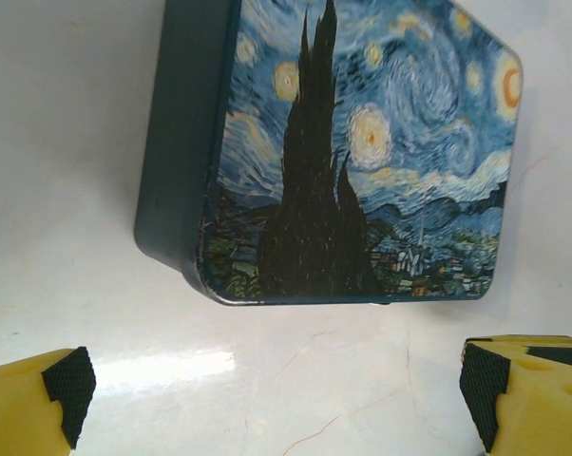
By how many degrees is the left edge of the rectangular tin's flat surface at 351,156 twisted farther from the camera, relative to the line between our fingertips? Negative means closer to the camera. -35
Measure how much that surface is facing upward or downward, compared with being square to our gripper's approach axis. Up by 20°
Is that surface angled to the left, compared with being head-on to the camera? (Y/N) N
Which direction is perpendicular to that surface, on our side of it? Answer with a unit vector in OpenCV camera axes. x=0.60, y=0.10, z=-0.80
